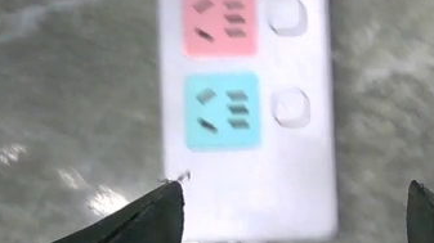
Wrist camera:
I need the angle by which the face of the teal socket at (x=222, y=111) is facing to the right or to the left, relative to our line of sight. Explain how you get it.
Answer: Normal (right, down, forward): [-0.19, -0.05, -0.98]
Result: 10 degrees to the left
